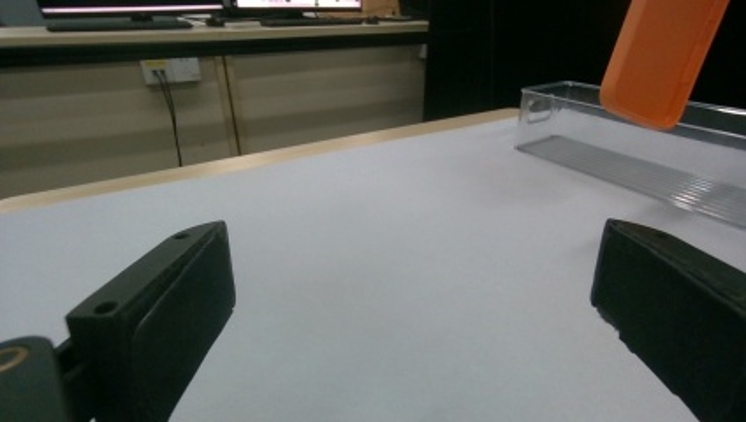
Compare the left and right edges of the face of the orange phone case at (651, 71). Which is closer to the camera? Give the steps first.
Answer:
Normal (right, down, forward): (0.26, 0.19, -0.95)
Result: Left
